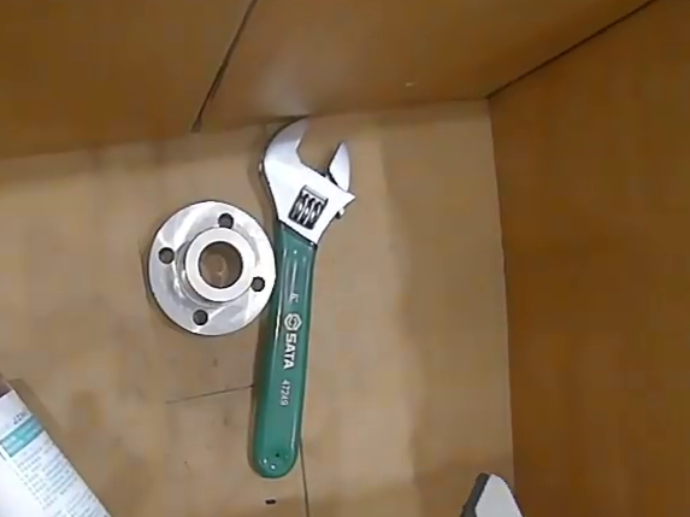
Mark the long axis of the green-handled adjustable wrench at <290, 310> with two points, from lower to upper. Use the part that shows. <269, 477> and <314, 120>
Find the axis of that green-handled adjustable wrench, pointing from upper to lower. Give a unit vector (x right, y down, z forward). (-0.11, 0.99, -0.11)
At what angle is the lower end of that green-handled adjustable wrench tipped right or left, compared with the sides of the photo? Left by 7°.
